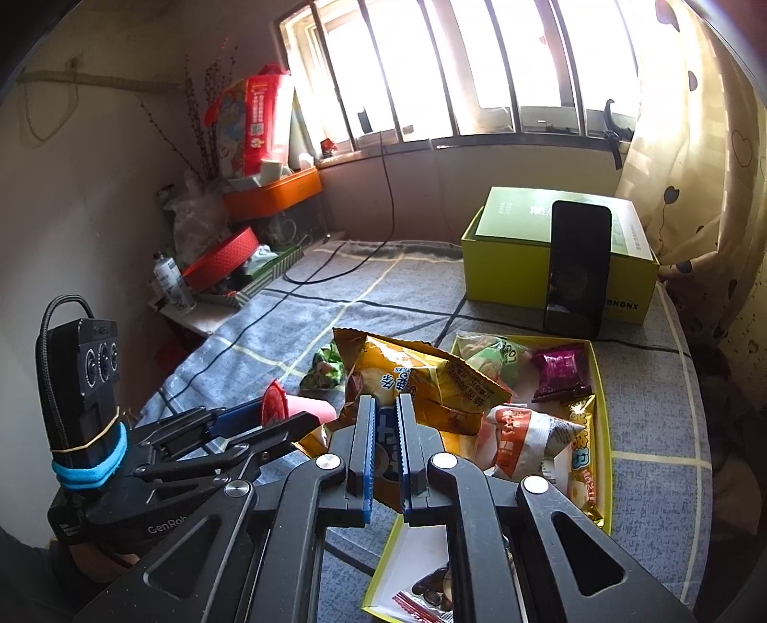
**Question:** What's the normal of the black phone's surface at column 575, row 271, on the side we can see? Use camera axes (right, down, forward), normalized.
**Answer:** [-0.58, 0.26, -0.78]

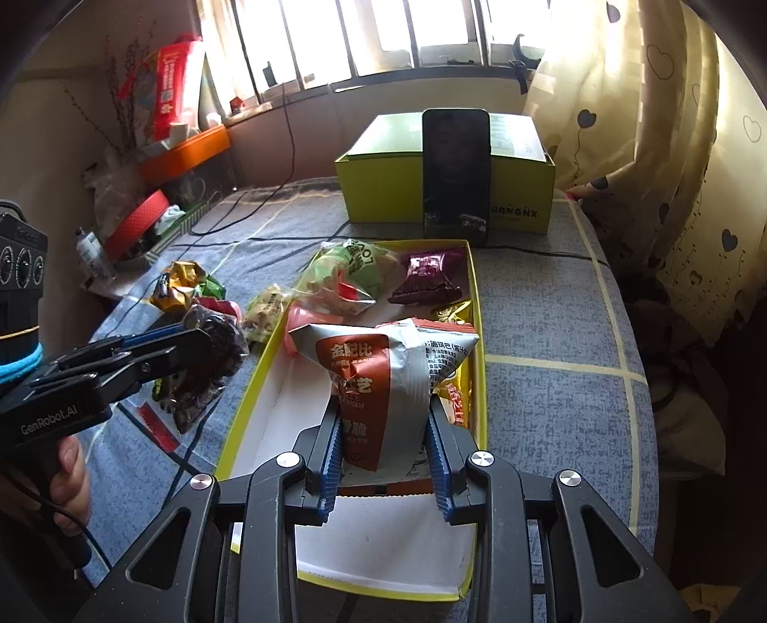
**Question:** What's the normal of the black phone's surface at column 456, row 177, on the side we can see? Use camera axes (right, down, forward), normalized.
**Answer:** [-0.39, 0.39, -0.83]

